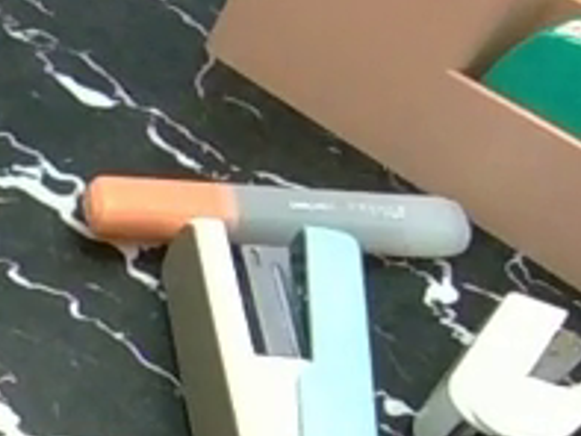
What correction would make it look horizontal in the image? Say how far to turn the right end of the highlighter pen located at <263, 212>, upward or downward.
Turn it 3° upward

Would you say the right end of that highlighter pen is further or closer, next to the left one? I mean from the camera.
Further

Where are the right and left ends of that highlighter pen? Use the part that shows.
<475, 221> and <82, 204>

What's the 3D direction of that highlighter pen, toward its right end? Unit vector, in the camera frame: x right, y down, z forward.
x=0.90, y=0.11, z=0.43

